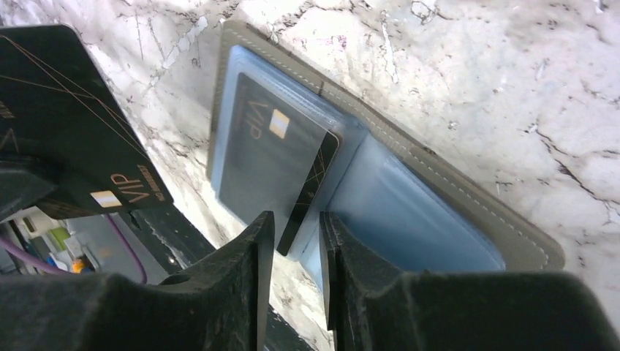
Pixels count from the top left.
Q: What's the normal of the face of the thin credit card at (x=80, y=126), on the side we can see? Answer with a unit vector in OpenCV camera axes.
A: (0.19, 0.75, -0.63)
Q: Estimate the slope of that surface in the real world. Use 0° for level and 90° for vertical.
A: 55°
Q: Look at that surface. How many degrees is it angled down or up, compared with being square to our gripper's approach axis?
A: 0°
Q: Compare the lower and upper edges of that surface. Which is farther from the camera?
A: the lower edge
